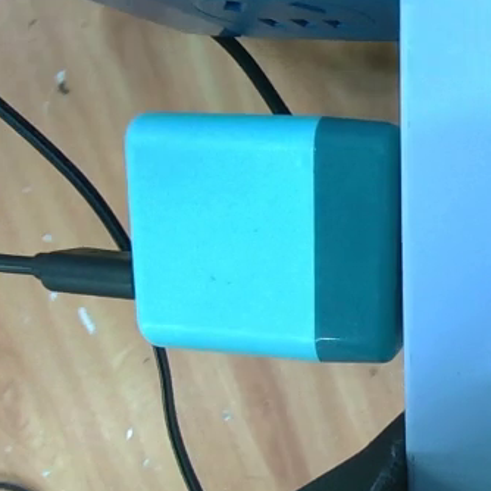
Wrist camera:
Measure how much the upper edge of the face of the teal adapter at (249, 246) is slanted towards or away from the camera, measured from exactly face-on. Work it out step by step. Normal (right, down, forward): [-0.48, 0.09, -0.87]
Result: 6° towards the camera.
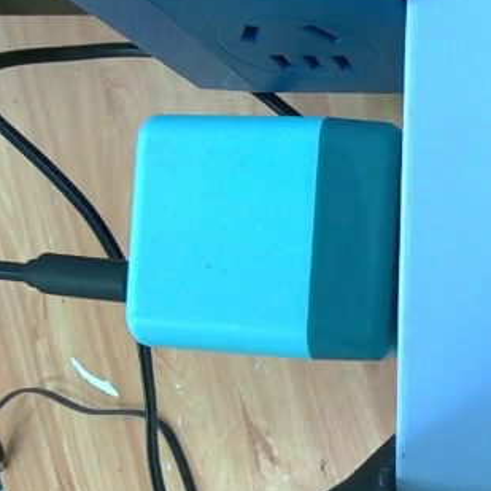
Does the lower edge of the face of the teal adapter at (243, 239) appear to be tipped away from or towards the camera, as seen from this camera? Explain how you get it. Normal (right, down, forward): [-0.44, -0.17, -0.88]
Result: Towards the camera.
